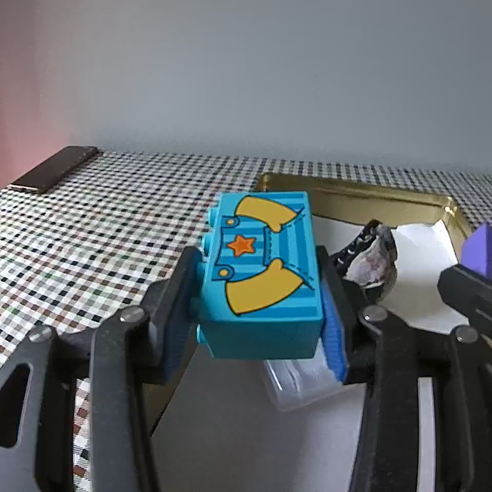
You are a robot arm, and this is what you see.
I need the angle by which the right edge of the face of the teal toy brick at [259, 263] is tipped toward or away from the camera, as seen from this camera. Toward by 3°.
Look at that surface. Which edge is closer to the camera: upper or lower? Lower.
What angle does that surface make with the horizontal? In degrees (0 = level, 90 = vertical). 13°.
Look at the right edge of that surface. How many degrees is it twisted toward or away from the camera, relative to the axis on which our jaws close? Toward by 4°.
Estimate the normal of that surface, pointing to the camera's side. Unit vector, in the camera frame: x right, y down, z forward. x=-0.06, y=-0.66, z=-0.75
